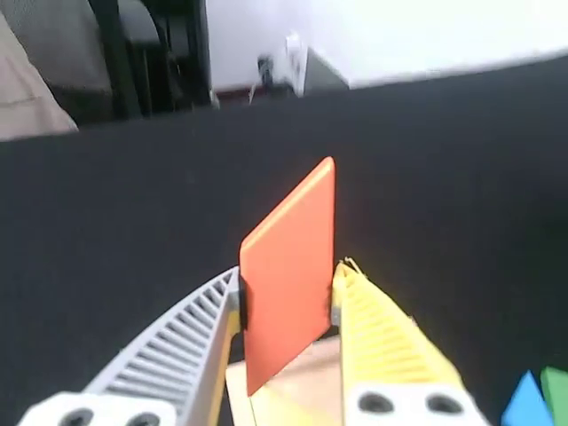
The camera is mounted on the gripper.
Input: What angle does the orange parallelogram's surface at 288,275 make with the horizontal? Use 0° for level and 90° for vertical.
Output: 63 deg
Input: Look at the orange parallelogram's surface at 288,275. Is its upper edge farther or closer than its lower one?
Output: Closer
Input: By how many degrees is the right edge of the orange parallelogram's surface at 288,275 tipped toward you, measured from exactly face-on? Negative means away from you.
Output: -6
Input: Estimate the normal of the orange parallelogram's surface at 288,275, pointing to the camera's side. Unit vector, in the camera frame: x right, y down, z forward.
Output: [0.08, 0.32, -0.94]
